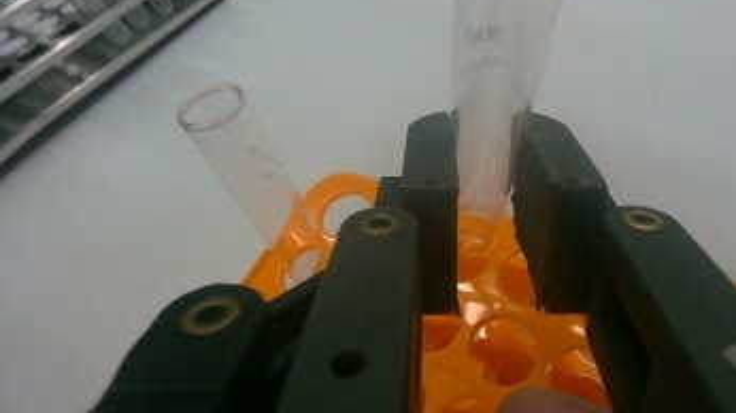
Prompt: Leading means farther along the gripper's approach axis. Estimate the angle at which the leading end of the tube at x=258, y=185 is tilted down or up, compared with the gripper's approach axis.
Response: down by 58 deg

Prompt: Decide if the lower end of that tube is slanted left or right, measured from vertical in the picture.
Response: right

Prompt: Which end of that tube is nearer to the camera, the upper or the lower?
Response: upper

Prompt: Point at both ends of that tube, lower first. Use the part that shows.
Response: x=309, y=275 and x=204, y=89

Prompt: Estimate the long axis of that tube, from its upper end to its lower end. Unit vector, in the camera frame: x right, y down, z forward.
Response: x=0.16, y=0.56, z=0.81

